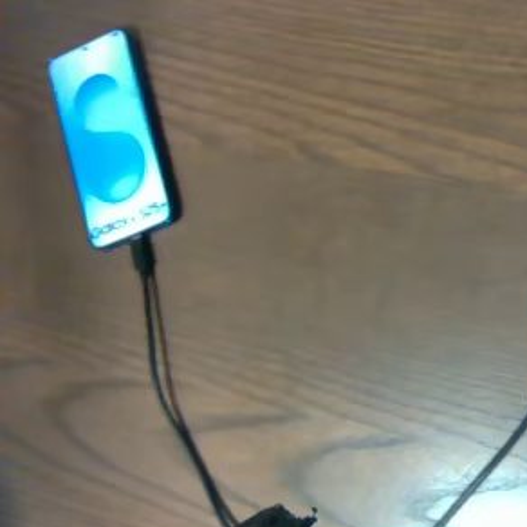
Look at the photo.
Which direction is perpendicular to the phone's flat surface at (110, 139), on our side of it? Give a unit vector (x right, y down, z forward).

(-0.62, -0.11, -0.77)

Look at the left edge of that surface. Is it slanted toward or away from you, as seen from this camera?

Away

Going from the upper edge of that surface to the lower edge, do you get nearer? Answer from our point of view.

Yes

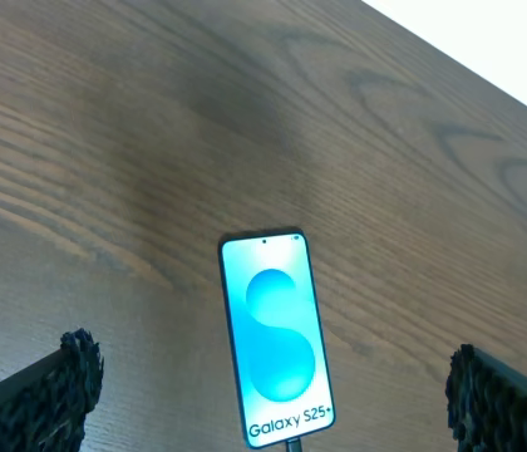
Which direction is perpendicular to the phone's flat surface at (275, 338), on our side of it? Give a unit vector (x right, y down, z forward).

(0.30, -0.20, -0.93)

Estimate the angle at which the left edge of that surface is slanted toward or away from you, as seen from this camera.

19 degrees toward

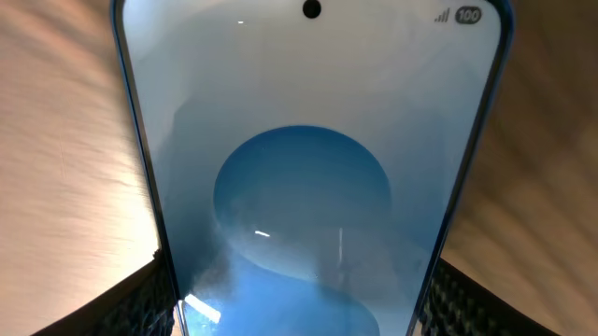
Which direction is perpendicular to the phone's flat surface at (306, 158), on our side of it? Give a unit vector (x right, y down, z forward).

(-0.01, 0.42, -0.91)

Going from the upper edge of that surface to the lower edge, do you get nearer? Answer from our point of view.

No

